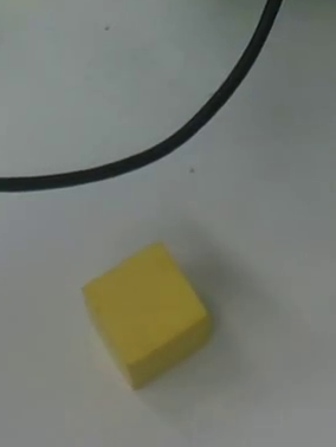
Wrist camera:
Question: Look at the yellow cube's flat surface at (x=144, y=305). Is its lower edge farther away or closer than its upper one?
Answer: Closer.

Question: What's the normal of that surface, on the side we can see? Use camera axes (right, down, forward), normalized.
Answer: [-0.01, -0.35, -0.94]

